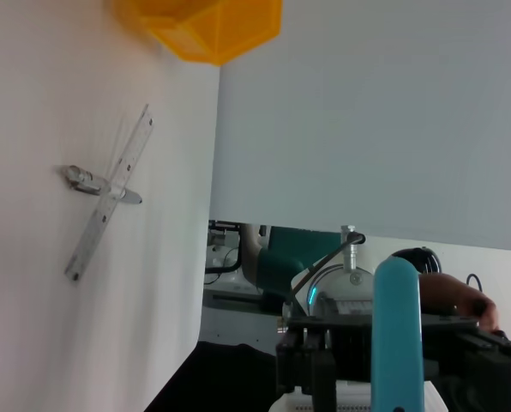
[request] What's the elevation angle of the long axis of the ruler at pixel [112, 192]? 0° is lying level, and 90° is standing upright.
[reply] 9°
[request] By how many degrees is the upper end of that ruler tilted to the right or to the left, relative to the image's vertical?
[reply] 26° right
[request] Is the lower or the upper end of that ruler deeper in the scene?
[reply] upper
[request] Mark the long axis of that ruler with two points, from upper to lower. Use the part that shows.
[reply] [153, 108] and [70, 280]
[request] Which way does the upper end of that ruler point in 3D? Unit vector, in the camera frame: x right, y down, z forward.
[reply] [0.28, -0.85, 0.44]
